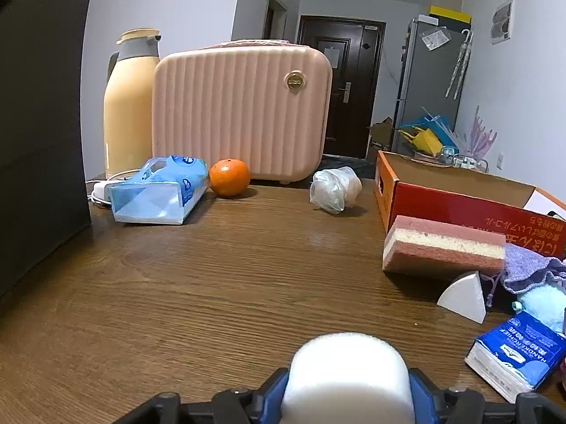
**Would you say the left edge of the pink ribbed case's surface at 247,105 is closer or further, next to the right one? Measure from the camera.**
Further.

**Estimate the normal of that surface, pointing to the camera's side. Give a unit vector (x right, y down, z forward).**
[-0.18, 0.33, -0.92]

